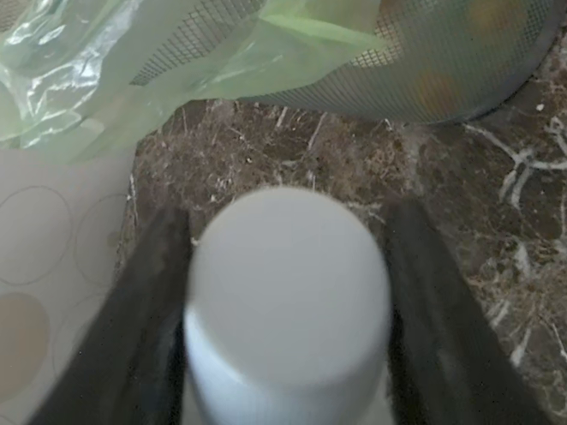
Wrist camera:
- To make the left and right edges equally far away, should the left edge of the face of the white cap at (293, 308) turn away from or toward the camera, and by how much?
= Turn it away from the camera by 2°.
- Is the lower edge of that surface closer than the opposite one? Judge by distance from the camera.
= Yes.
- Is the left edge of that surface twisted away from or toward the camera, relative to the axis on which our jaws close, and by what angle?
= Toward the camera by 2°.
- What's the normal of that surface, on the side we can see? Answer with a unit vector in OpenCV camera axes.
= (0.03, -0.41, -0.91)
